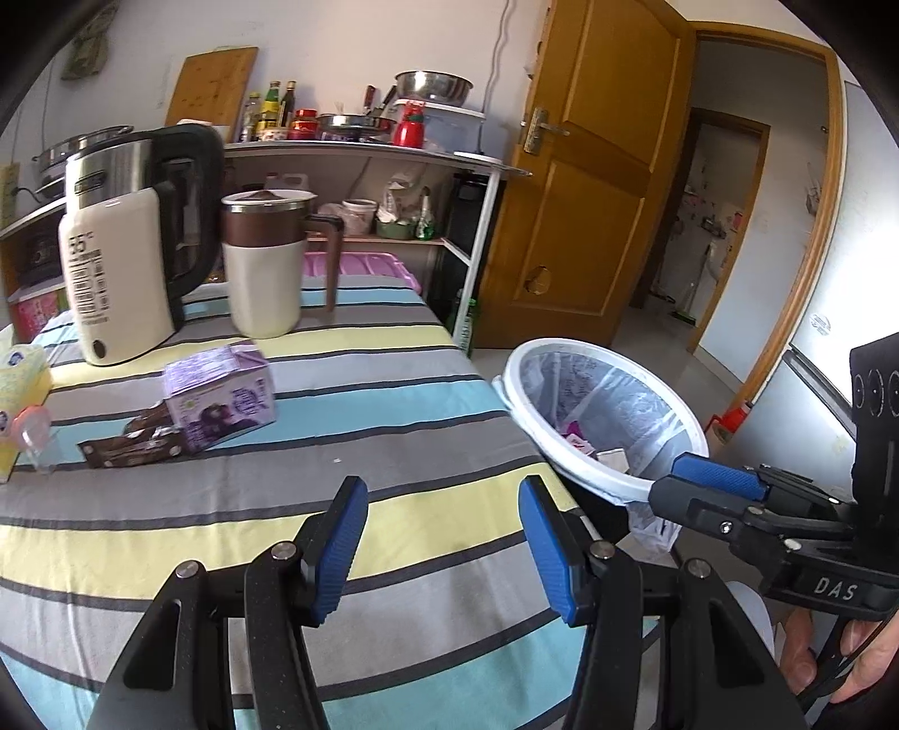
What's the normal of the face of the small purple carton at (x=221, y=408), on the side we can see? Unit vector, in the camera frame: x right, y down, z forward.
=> (0.71, 0.49, -0.51)
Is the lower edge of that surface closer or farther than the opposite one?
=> farther
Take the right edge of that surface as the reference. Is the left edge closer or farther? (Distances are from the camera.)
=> closer
